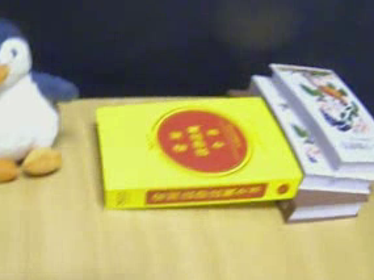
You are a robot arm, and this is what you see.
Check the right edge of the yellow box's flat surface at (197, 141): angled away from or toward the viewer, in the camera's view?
Away from the viewer
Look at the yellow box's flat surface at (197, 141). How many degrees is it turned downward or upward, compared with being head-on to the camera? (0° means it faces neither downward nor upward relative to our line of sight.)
51° upward
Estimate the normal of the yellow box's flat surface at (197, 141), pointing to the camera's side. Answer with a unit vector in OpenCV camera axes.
[0.08, -0.77, -0.63]
